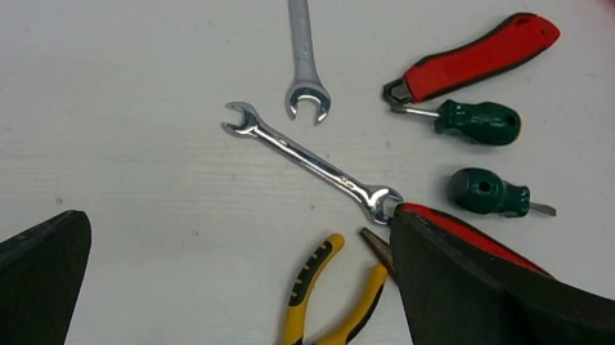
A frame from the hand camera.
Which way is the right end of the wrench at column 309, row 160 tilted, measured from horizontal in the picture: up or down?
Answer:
Down
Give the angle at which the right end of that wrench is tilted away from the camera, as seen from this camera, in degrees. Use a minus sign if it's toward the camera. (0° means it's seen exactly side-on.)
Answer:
9
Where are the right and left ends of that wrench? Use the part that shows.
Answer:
column 396, row 213 and column 224, row 108
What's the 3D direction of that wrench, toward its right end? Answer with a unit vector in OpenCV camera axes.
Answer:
[0.84, 0.51, 0.16]
